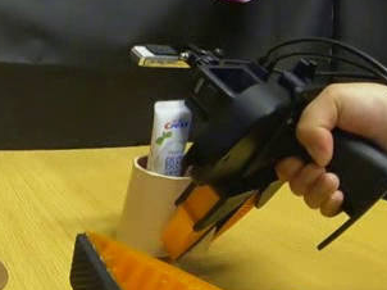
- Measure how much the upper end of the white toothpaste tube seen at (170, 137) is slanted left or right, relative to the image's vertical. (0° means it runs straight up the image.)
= right by 8 deg
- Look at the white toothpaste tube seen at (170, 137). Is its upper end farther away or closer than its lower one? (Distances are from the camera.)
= closer
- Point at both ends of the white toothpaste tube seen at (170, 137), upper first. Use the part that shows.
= (174, 99) and (163, 175)
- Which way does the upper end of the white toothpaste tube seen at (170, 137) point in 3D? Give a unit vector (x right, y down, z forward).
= (0.12, -0.97, -0.19)
